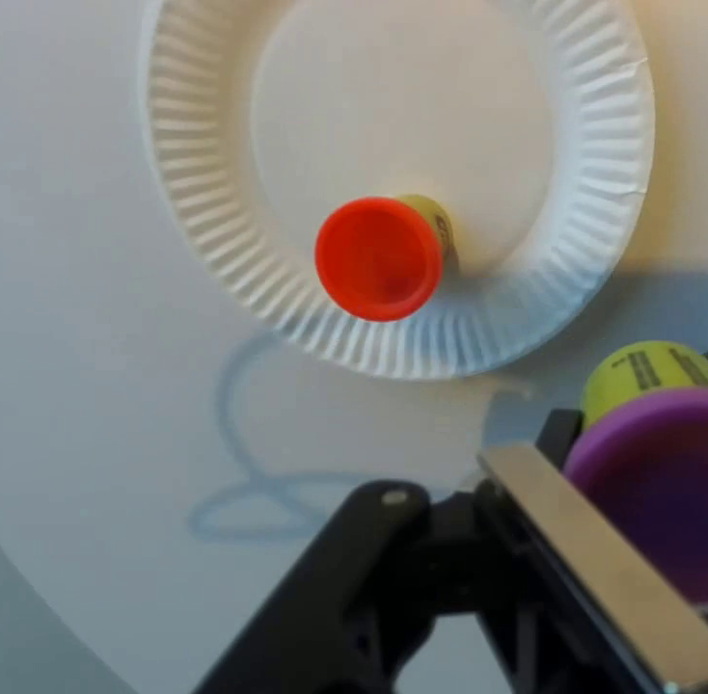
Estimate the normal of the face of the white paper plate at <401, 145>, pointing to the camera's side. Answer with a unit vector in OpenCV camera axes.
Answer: x=-0.37, y=0.38, z=-0.85
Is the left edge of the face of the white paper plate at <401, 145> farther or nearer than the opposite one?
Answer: farther
